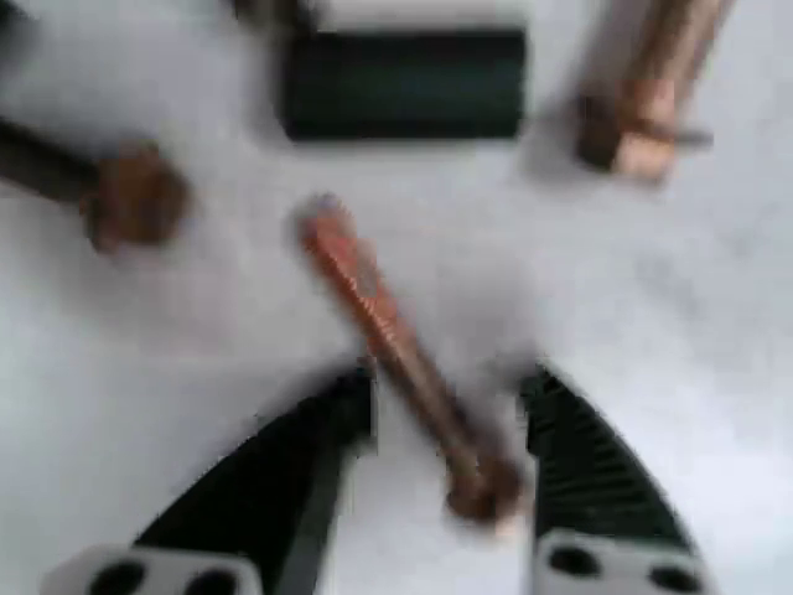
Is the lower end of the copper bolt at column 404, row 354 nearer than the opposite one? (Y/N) N
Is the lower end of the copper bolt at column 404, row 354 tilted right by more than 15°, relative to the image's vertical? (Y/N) Y
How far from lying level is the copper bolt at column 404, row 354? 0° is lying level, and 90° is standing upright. 0°
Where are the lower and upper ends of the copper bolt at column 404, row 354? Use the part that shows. column 510, row 514 and column 305, row 204
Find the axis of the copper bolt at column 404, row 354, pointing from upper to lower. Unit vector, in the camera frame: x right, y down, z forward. x=0.50, y=0.78, z=0.37
